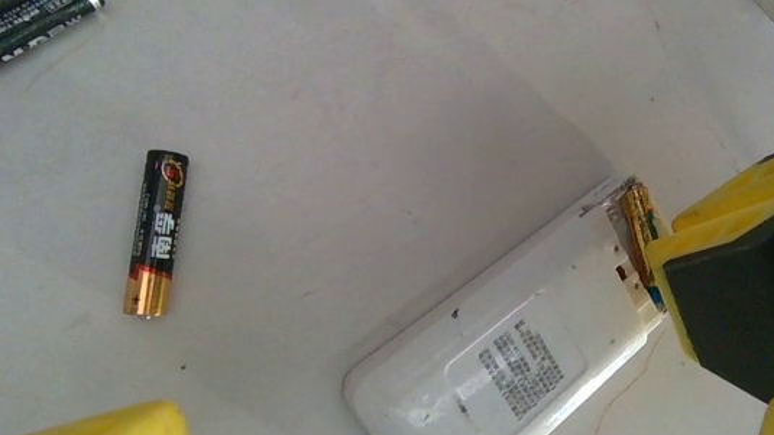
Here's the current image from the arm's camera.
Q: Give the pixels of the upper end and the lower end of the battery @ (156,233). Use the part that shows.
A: (169,151) and (143,318)
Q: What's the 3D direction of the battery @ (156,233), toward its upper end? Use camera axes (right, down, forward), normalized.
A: (0.12, -0.99, 0.08)
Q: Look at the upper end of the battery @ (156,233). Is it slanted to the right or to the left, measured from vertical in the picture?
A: to the right
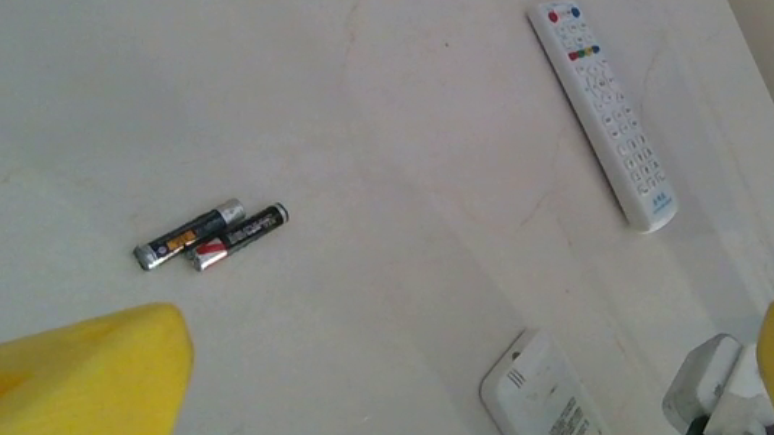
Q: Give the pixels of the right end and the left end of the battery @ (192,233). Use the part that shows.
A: (243,207) and (138,261)
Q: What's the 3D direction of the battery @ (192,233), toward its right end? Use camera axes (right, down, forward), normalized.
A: (0.70, -0.45, 0.55)
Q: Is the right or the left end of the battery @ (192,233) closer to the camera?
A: the left end
